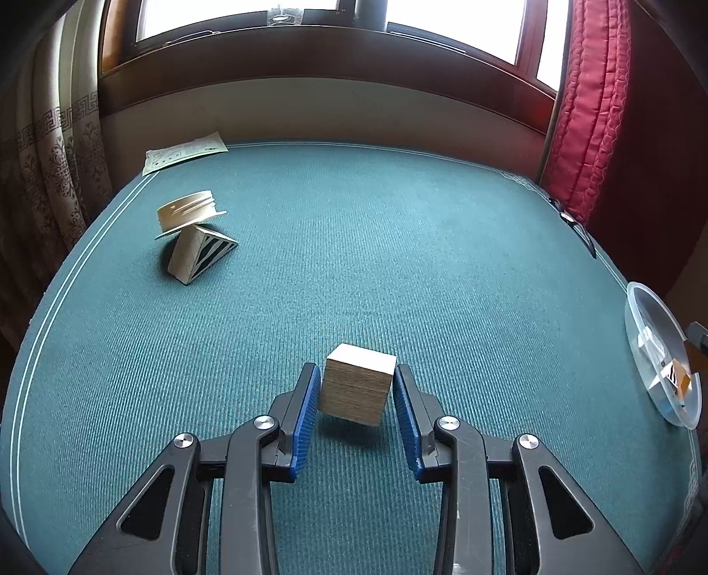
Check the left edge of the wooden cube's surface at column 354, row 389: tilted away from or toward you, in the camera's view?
Away

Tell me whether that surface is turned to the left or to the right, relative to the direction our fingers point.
Left

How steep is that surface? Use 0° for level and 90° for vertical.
50°

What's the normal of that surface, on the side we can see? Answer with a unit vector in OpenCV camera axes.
[-0.20, 0.05, -0.98]

